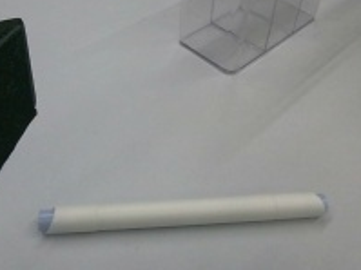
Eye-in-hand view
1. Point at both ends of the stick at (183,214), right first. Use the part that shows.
(326,204) and (38,223)
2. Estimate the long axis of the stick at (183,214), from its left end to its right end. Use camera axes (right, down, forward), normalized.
[1.00, -0.04, 0.08]
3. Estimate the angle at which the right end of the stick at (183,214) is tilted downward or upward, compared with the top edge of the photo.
4 deg upward
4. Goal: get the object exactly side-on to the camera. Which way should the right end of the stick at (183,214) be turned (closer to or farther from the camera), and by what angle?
Turn it 5 deg closer to the camera
